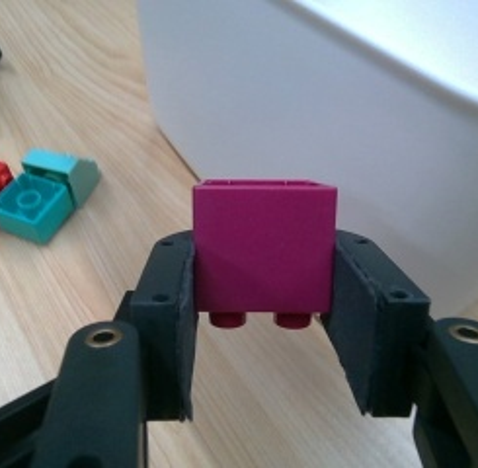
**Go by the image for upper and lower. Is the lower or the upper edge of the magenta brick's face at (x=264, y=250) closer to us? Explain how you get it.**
Normal (right, down, forward): [-0.02, 0.17, -0.98]
Result: upper

